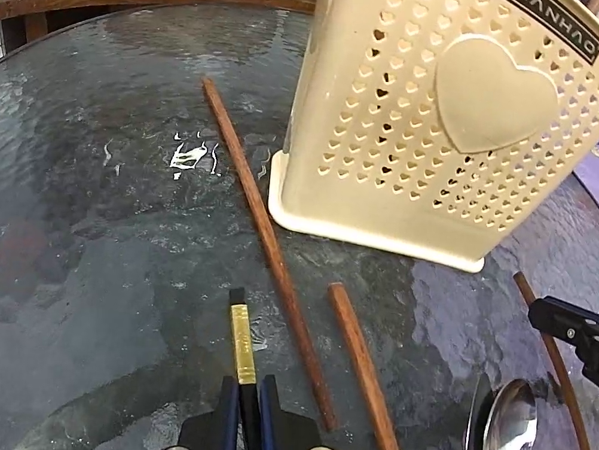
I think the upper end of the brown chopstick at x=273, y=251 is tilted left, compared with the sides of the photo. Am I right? Yes.
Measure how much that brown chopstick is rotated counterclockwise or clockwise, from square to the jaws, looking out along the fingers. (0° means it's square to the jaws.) 20 degrees counterclockwise.
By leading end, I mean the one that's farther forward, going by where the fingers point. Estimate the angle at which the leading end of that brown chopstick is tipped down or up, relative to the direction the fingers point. 47 degrees up.
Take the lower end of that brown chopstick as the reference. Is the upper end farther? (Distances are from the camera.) Yes.
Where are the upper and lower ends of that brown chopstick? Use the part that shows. x=207, y=77 and x=333, y=429
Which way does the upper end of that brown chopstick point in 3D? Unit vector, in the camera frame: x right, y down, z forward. (-0.32, -0.76, 0.56)
